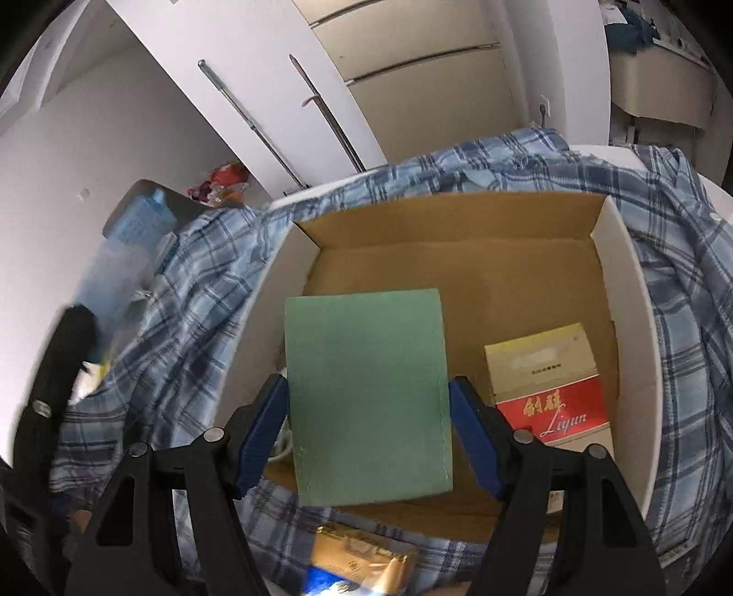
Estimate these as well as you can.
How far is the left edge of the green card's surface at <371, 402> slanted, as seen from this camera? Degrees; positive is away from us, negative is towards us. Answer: -3
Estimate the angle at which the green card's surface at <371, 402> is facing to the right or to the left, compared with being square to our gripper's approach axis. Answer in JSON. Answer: {"direction": "right", "degrees": 2}
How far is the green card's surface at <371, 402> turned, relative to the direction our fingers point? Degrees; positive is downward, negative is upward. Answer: -27
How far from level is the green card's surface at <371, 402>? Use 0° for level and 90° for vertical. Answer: 31 deg
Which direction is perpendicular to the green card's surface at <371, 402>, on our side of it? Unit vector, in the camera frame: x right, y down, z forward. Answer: [0.04, -0.24, -0.97]
